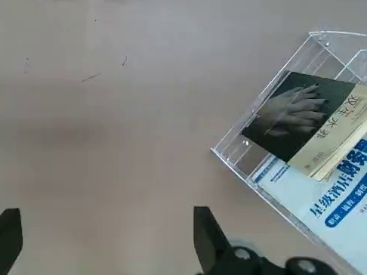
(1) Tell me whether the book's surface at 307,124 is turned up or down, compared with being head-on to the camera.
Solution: up
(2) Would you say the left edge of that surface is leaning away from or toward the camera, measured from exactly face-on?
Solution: away from the camera
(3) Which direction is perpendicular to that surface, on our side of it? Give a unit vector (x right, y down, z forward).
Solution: [-0.72, -0.52, -0.46]
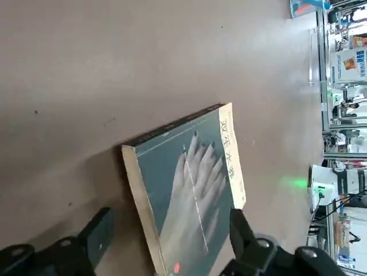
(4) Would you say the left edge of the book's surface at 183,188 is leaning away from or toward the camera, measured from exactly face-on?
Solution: toward the camera
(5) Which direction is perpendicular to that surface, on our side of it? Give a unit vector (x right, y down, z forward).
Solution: [0.85, -0.07, -0.53]
